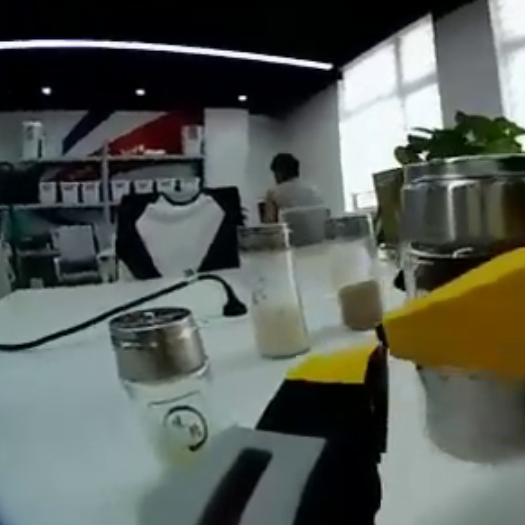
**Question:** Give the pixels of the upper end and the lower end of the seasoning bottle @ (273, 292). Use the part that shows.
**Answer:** (265, 225) and (286, 357)

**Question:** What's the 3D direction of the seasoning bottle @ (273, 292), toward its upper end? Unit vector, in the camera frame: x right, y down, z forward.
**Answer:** [-0.11, -0.99, -0.10]

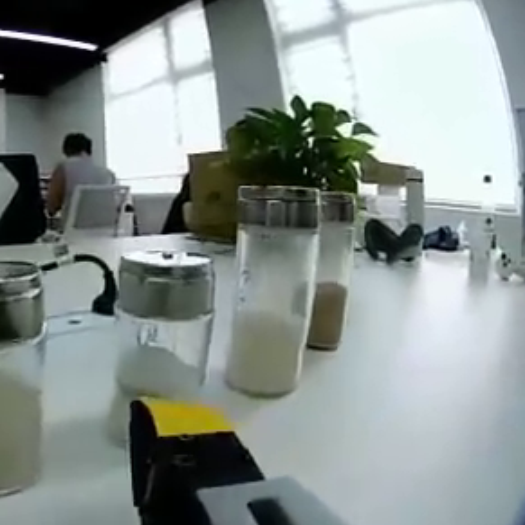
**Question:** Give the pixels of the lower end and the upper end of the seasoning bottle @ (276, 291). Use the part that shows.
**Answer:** (255, 395) and (284, 186)

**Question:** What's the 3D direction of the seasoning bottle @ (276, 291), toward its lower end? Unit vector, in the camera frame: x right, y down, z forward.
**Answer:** [-0.10, 0.99, 0.14]

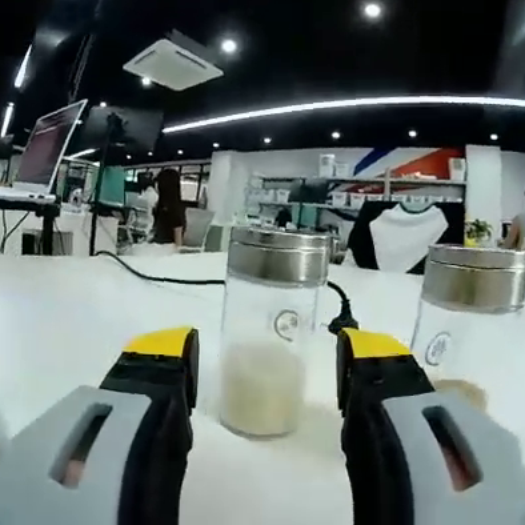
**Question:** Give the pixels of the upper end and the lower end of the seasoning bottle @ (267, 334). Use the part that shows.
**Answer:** (277, 228) and (256, 437)

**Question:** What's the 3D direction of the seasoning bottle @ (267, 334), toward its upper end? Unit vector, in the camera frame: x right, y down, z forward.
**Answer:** [0.09, -0.99, -0.13]

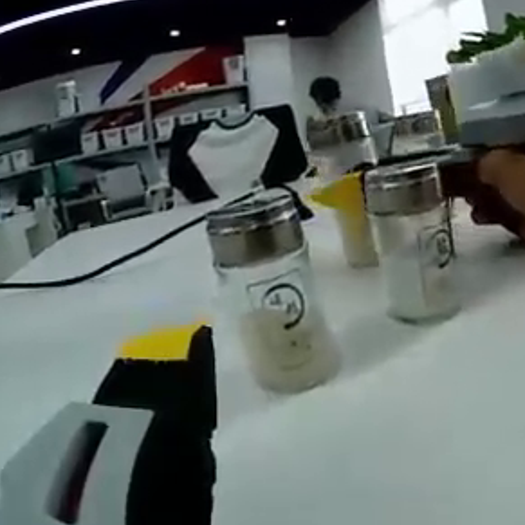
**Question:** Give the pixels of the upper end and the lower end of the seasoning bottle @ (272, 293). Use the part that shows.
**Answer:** (247, 195) and (304, 388)

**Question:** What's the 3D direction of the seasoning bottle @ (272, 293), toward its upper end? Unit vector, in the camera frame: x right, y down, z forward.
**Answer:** [-0.23, -0.94, -0.26]

